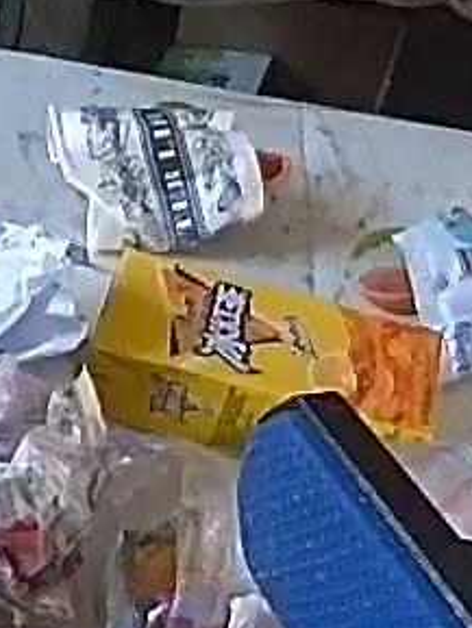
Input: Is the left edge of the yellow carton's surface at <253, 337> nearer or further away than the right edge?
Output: Nearer.
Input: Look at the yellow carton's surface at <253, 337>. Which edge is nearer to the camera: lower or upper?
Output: The lower edge.
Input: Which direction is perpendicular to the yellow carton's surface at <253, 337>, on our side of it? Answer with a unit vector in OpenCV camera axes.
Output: [0.25, -0.67, -0.70]
